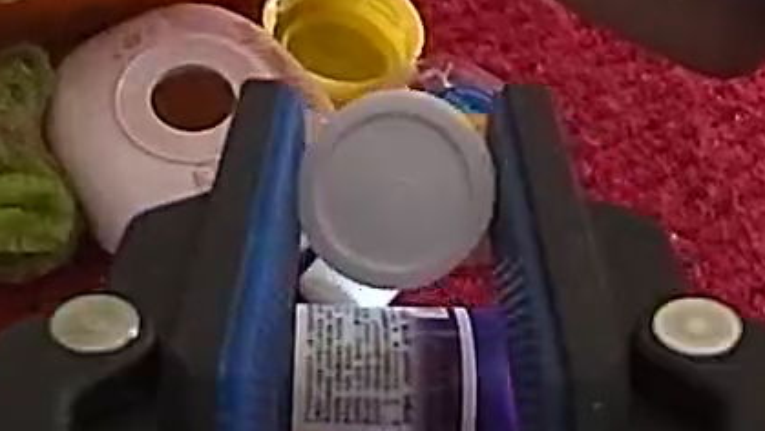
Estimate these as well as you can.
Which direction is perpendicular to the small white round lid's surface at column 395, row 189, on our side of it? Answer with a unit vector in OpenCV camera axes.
[-0.09, 0.09, -0.99]
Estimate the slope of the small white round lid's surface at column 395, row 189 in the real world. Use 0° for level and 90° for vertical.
40 deg
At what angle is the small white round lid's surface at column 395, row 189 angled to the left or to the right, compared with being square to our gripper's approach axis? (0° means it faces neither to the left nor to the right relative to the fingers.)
6 deg to the left
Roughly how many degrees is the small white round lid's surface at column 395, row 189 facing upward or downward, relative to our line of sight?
4 deg downward
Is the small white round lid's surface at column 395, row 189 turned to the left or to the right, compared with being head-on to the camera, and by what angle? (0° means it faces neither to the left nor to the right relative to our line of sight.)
4 deg to the left
